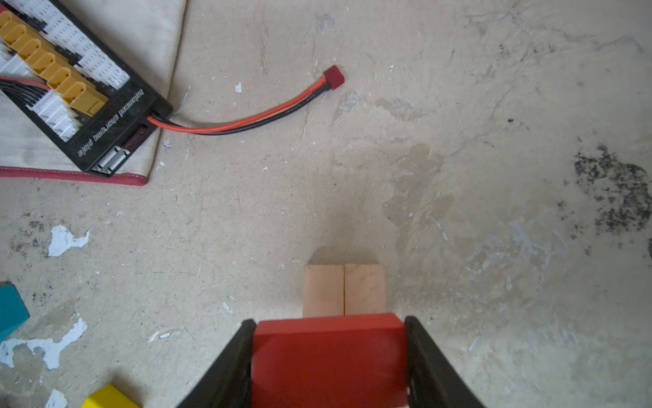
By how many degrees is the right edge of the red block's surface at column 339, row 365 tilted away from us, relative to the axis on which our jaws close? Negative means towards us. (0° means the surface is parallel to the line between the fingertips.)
4
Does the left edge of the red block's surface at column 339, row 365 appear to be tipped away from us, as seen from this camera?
no
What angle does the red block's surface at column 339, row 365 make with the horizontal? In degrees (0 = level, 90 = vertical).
9°
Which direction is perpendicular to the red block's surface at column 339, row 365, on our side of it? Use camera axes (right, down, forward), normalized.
(0.09, -0.09, -0.99)
